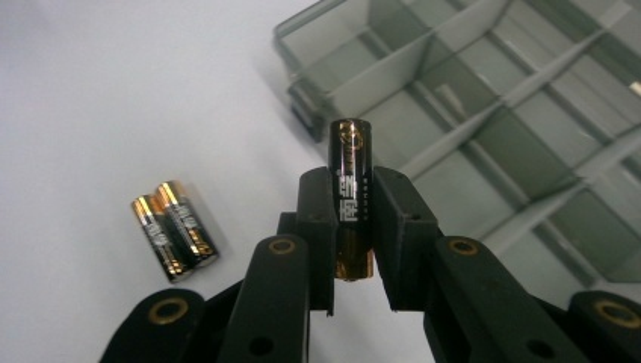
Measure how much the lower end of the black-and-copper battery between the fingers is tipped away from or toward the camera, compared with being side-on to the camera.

6 degrees toward the camera

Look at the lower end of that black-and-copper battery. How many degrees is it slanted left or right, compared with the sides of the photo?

2 degrees right

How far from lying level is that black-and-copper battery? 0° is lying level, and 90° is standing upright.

8 degrees

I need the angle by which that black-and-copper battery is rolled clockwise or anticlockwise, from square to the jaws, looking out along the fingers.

1 degree anticlockwise

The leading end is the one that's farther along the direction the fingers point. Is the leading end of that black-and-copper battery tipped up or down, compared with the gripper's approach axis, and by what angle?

63 degrees up

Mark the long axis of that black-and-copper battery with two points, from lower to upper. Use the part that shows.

355,280 and 350,119

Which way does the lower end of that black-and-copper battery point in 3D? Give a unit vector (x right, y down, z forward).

x=0.01, y=0.99, z=-0.15

